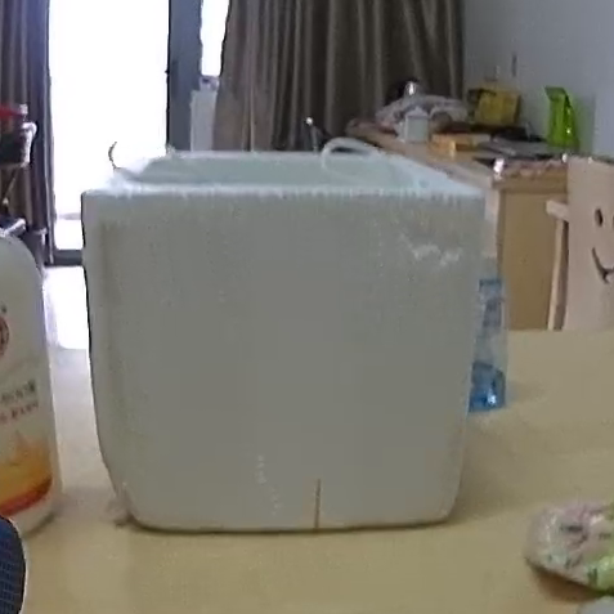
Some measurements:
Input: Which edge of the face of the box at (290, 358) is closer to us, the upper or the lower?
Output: the upper edge
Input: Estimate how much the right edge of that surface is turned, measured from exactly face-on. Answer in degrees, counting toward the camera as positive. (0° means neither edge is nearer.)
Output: -4
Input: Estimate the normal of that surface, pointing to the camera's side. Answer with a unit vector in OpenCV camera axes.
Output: [0.08, 0.28, -0.95]
